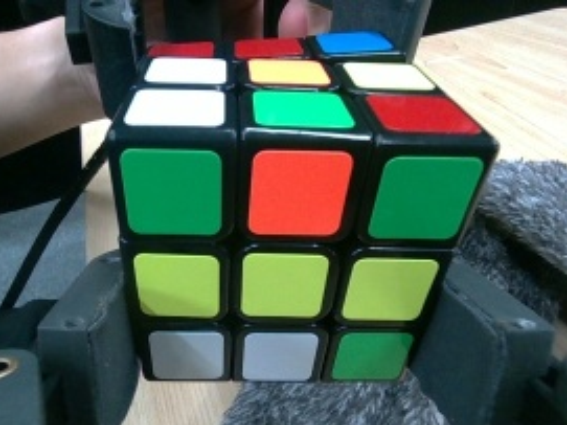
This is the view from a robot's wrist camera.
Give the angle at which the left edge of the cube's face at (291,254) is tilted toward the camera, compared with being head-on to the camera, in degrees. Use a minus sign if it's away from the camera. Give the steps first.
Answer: Normal (right, down, forward): (0.09, 0.52, -0.85)
Result: 7
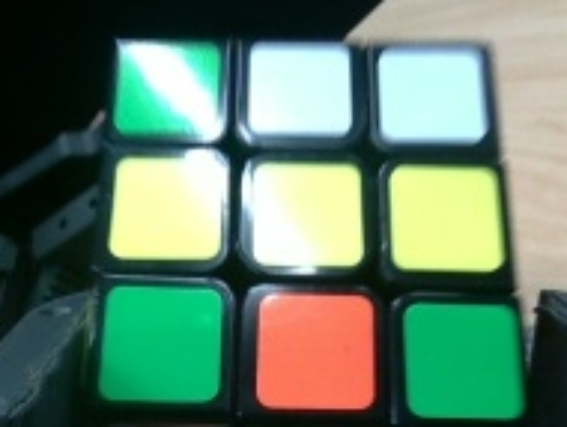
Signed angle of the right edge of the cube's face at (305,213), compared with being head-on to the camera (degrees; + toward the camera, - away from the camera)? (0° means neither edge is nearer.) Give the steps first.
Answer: Normal (right, down, forward): (0.05, -0.43, -0.90)
Result: -5
